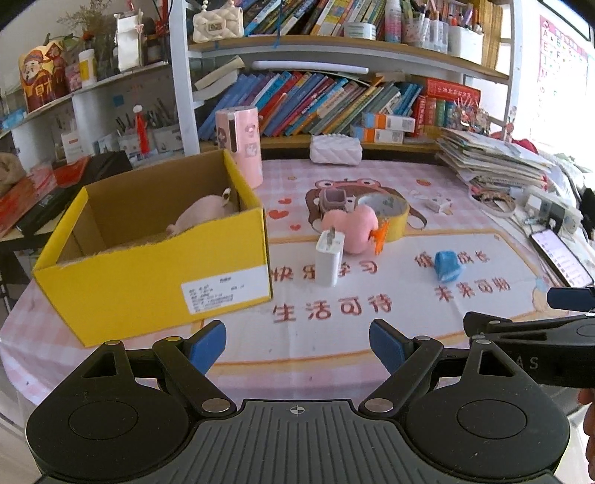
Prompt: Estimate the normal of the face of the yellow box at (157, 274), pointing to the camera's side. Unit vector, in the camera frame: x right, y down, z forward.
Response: [0.39, 0.54, -0.75]

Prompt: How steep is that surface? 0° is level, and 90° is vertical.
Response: 90°.

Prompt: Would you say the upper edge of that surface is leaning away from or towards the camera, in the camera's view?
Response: Towards.

